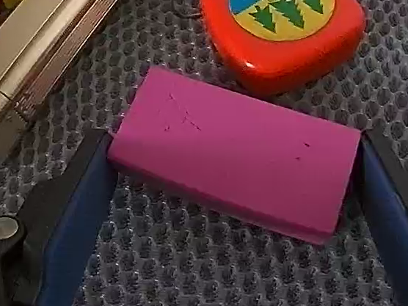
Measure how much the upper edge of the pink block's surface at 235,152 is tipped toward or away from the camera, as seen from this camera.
22° away from the camera

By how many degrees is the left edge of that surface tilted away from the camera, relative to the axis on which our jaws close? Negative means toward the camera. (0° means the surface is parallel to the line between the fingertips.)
3

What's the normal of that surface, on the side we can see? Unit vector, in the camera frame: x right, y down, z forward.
[-0.11, -0.38, -0.92]

